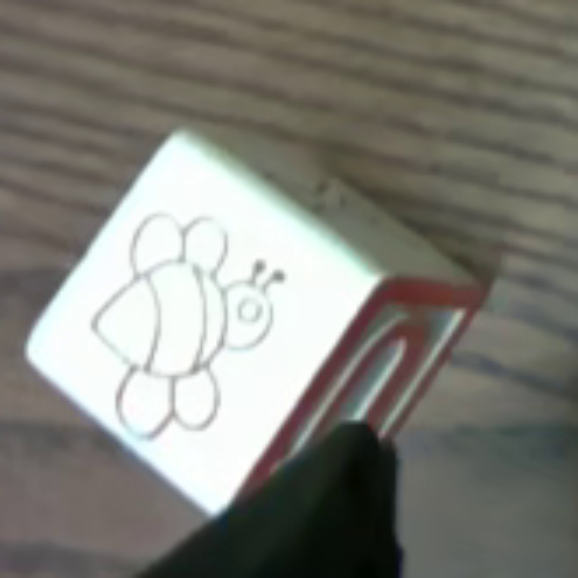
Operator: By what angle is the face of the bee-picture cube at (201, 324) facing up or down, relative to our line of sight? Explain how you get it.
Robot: Normal (right, down, forward): (-0.52, -0.05, -0.85)
Result: up by 2°
